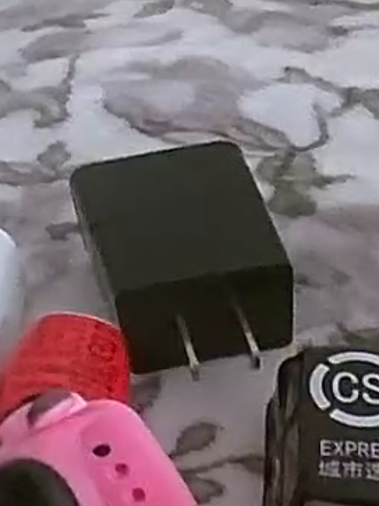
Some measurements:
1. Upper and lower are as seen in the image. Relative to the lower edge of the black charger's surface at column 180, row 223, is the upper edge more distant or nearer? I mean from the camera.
more distant
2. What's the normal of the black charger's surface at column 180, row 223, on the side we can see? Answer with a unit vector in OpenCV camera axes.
[-0.05, -0.75, -0.66]
